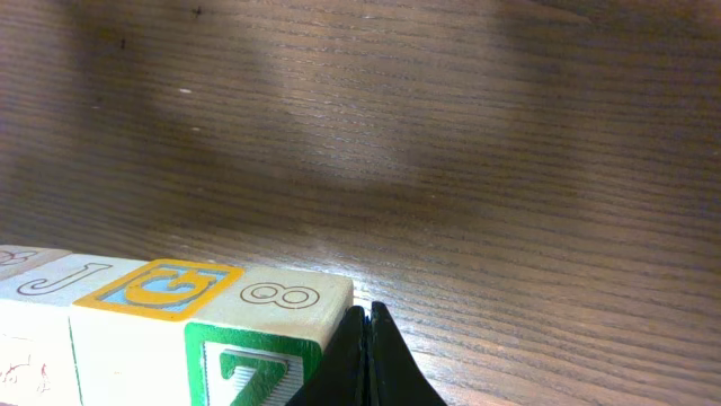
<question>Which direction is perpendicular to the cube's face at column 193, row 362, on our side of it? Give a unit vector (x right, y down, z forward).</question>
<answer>[-0.14, 0.15, -0.98]</answer>
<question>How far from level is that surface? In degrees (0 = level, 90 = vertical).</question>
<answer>10°</answer>
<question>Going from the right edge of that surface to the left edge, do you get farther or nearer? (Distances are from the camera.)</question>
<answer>farther</answer>
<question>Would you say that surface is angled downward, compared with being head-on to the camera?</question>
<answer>yes</answer>
